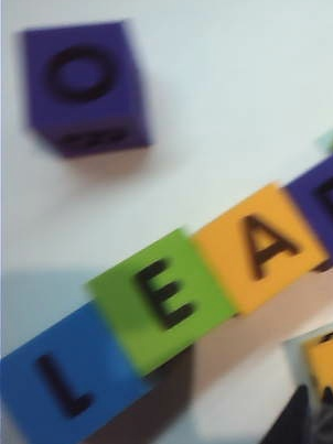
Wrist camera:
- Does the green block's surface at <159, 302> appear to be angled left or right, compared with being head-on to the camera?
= Left
